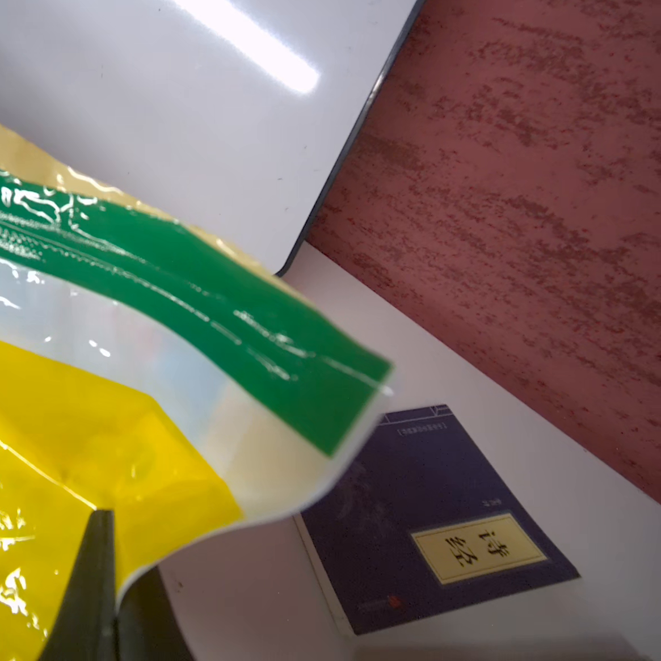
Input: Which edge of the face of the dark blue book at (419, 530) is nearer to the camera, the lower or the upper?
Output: Lower
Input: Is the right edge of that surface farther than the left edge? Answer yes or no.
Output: Yes
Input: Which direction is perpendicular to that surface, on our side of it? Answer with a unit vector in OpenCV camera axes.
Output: (0.45, -0.64, -0.62)
